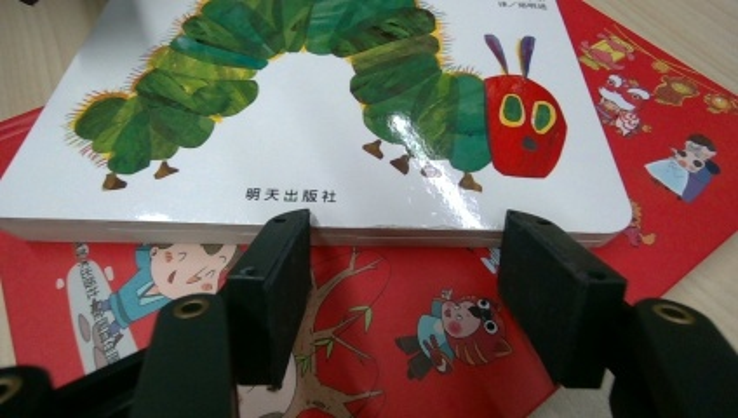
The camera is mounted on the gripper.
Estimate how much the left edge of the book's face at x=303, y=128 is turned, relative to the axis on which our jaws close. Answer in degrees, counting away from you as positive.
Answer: 0
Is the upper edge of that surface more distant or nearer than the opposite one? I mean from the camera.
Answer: More distant.
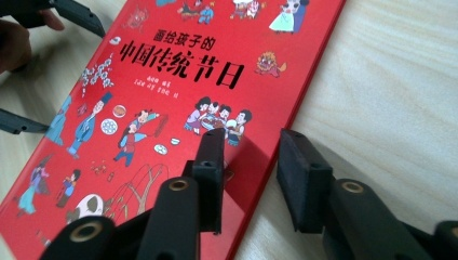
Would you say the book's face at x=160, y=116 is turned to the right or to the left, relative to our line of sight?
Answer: Left.
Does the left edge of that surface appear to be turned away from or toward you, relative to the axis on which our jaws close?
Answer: Away.
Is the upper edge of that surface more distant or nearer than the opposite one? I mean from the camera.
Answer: More distant.
